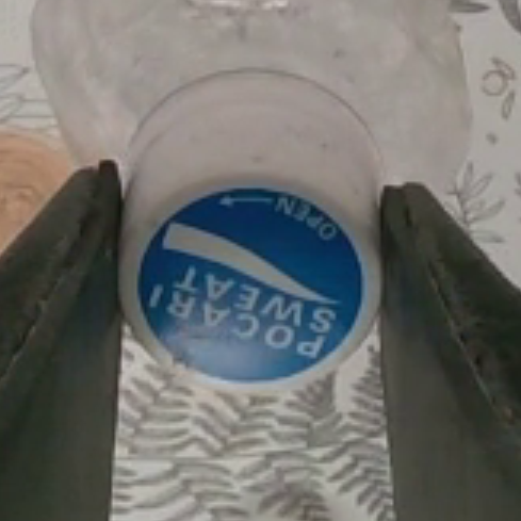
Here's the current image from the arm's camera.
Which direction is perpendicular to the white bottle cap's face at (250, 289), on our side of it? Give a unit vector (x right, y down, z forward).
x=0.02, y=0.40, z=-0.92

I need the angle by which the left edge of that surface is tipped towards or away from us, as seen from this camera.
1 degree towards us.

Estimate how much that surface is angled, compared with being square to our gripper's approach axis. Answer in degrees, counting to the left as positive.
-2

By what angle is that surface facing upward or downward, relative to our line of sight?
25 degrees downward.

